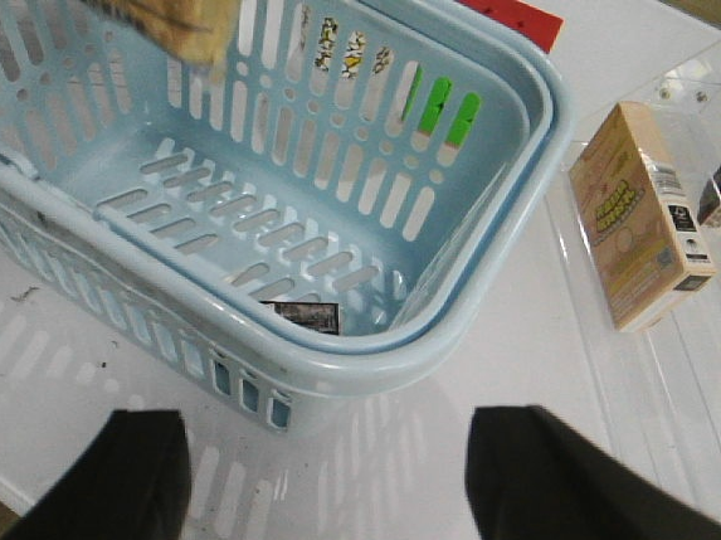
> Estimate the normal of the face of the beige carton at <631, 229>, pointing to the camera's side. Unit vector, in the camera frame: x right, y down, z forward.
[-0.98, -0.06, -0.20]
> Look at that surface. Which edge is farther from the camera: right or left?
left
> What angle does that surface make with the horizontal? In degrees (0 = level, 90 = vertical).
90 degrees
